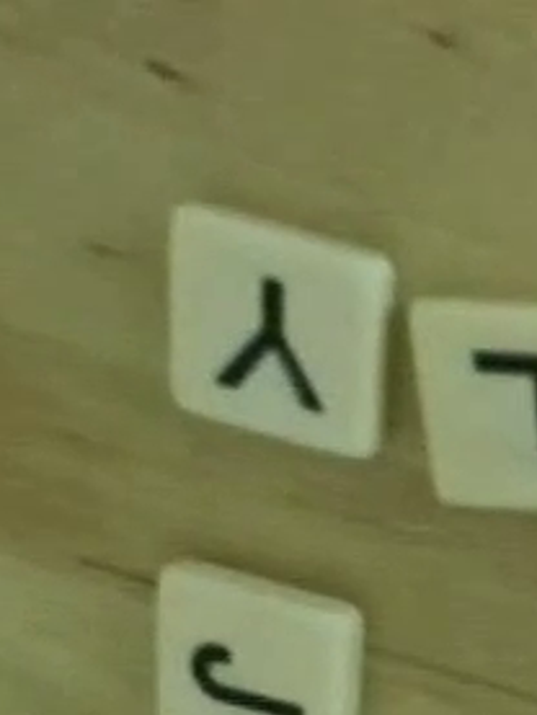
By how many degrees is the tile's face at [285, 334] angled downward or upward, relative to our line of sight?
Downward by 14°
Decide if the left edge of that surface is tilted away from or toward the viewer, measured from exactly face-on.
Away from the viewer
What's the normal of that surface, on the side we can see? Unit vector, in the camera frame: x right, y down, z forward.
[-0.45, 0.23, -0.87]
